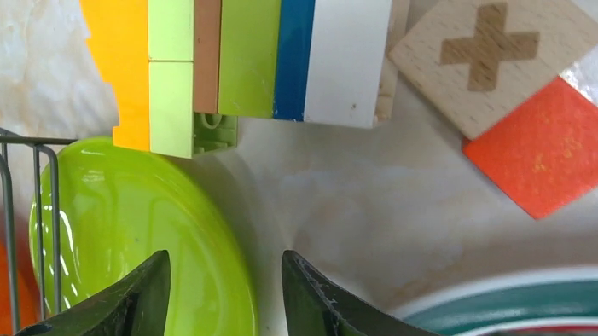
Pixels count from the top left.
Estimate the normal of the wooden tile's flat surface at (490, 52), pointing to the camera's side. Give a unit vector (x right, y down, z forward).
[-0.33, 0.14, -0.93]

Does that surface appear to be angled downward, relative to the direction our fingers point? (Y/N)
N

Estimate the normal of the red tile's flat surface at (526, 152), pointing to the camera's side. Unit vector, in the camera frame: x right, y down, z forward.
[-0.33, 0.27, -0.91]

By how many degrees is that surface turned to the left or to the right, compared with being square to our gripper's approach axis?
left by 31 degrees

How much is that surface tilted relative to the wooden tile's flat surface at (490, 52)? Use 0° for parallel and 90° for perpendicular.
8 degrees

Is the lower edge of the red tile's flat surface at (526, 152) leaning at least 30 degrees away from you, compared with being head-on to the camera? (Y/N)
N

